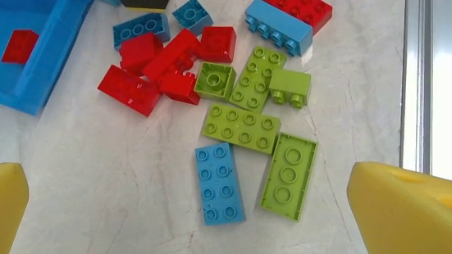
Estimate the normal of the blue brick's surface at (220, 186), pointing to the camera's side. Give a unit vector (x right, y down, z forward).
[-0.21, -0.19, -0.96]
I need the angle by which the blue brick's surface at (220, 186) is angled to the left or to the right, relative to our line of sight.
to the left by 13 deg
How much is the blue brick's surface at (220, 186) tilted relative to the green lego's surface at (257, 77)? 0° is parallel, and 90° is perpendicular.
2 deg
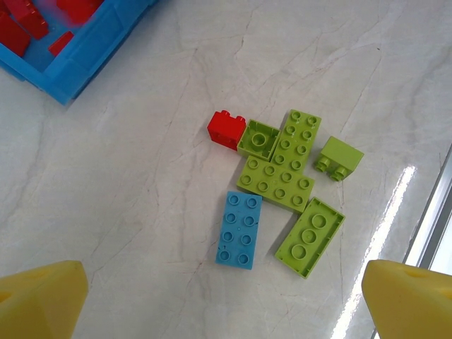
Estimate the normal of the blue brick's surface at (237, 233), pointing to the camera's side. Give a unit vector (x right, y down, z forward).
[-0.08, -0.27, -0.96]
